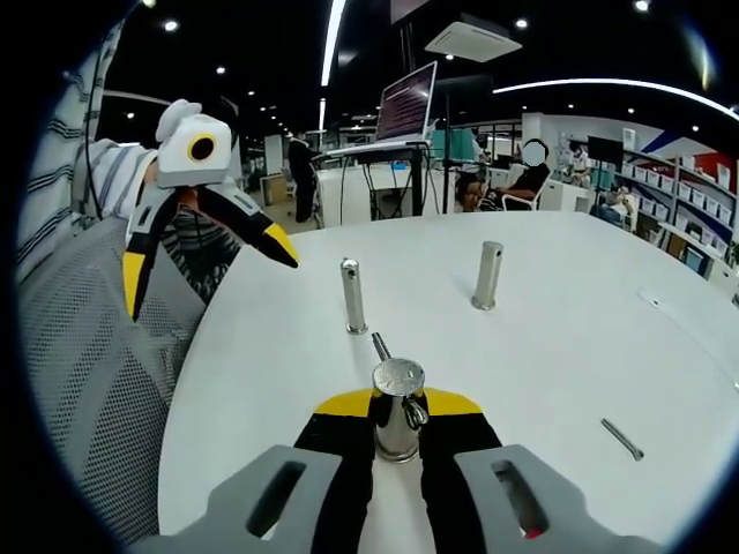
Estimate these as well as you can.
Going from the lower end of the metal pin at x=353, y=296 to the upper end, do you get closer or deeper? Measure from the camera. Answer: closer
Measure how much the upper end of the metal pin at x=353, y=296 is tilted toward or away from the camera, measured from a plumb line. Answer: 1° toward
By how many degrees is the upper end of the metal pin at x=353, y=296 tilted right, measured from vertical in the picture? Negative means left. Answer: -7
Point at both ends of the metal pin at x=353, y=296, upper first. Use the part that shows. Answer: x=348, y=258 and x=358, y=334
